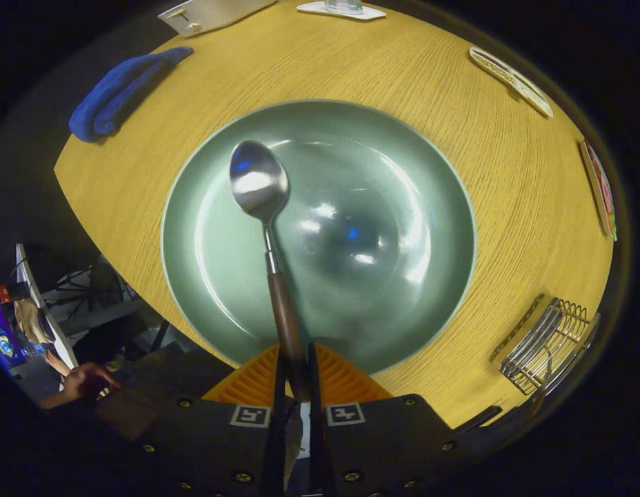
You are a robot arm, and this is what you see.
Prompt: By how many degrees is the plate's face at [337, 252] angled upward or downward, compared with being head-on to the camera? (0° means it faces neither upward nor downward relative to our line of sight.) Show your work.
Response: Normal (right, down, forward): x=-0.14, y=0.01, z=-0.99
Result: 1 degree down

